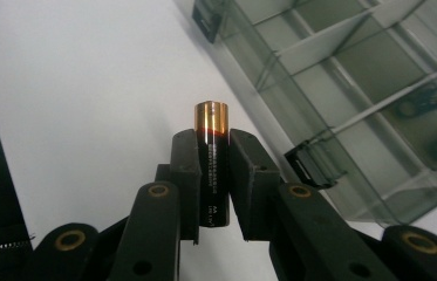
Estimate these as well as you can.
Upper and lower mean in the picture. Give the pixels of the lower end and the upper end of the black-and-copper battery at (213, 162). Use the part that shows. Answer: (214, 226) and (212, 101)
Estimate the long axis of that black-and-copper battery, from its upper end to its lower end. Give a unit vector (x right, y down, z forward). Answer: (0.02, 0.98, -0.18)
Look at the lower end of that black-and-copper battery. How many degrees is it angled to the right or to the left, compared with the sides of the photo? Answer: right by 1°
